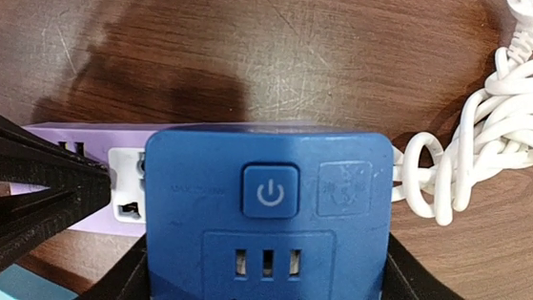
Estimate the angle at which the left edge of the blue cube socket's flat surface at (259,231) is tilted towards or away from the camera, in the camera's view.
0 degrees
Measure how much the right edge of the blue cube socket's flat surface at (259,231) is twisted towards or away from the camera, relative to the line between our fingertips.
Away from the camera by 1 degree
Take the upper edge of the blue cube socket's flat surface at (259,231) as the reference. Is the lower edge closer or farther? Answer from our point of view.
Farther
